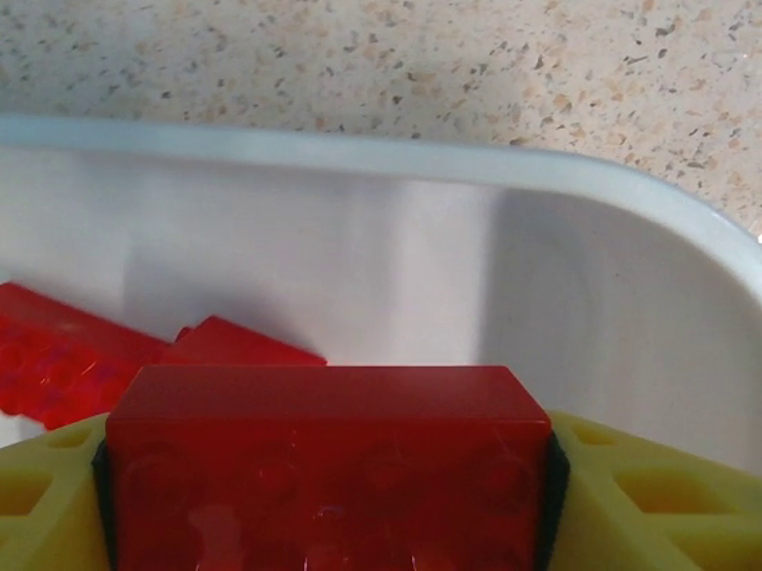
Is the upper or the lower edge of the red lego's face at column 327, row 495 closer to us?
upper

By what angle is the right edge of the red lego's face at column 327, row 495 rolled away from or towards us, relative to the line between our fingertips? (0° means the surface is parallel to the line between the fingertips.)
1 degree away

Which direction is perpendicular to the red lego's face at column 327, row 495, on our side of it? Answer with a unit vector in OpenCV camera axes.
[0.11, 0.15, -0.98]

